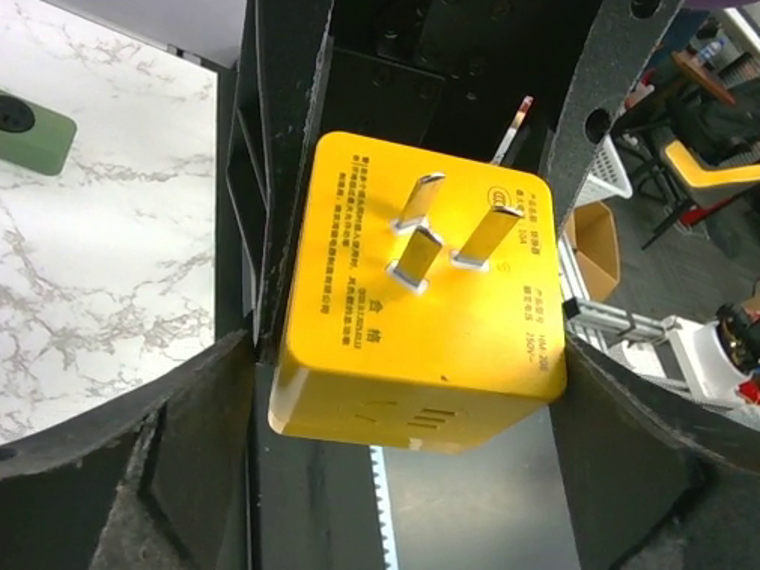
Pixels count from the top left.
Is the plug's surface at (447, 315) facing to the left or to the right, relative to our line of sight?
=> Right.
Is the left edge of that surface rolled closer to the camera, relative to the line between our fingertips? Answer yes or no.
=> Yes.
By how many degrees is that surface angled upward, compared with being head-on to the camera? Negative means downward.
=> 24
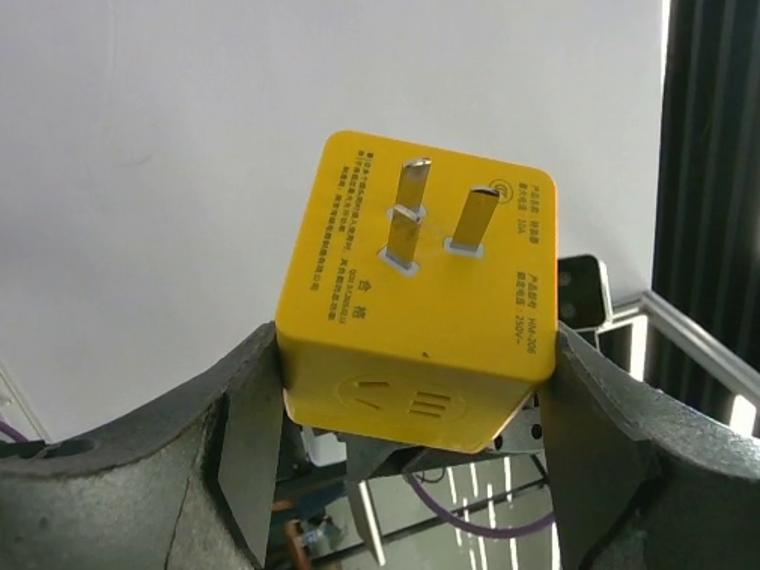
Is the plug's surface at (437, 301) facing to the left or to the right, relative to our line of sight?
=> Right.
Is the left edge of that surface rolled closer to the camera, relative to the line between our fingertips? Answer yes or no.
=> Yes.
